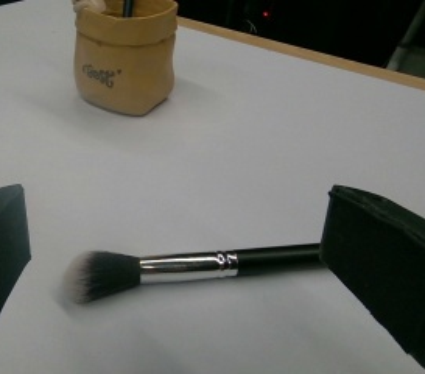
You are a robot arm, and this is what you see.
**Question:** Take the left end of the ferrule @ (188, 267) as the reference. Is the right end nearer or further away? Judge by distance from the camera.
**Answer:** further away

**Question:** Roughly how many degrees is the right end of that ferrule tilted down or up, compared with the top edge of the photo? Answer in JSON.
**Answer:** {"direction": "up", "degrees": 5}

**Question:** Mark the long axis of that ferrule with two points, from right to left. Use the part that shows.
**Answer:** (238, 263) and (139, 271)

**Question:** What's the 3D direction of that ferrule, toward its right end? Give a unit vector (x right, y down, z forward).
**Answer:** (0.96, -0.06, 0.28)

